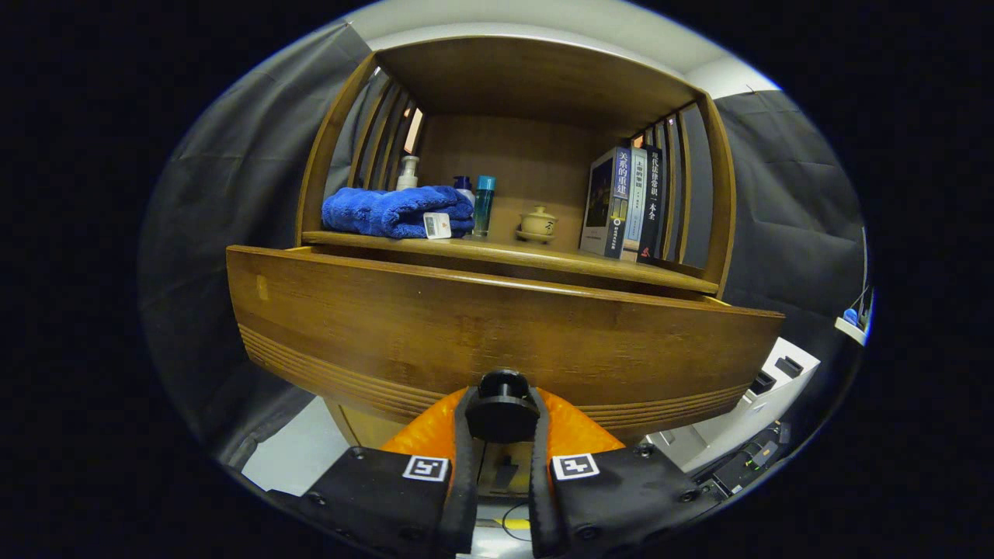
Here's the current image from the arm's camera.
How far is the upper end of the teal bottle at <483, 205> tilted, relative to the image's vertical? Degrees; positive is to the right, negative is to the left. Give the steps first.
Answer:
Ends: upper <487, 175>; lower <480, 236>
Result: 7
